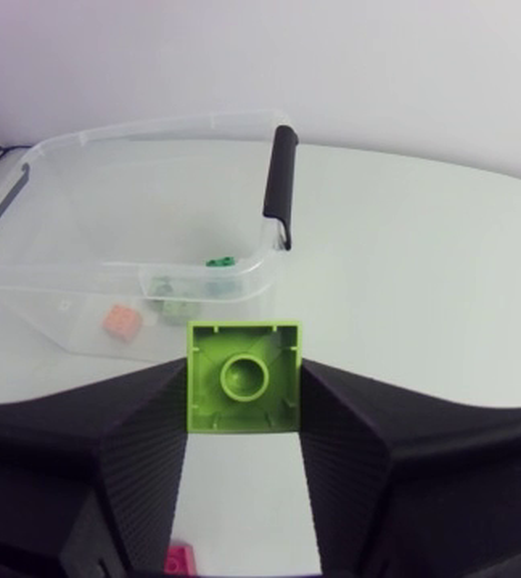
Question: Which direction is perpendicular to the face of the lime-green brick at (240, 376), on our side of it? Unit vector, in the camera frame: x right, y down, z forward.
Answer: x=0.08, y=-0.22, z=-0.97

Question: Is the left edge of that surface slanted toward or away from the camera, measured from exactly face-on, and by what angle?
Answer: Toward by 2°

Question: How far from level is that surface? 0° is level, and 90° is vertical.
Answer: 26°

